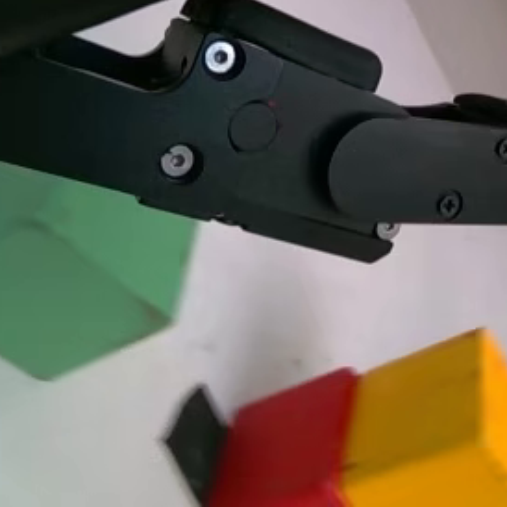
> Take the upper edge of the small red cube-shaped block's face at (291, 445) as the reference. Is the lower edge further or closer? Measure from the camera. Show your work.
Normal (right, down, forward): (-0.63, -0.64, -0.44)
Result: Closer.
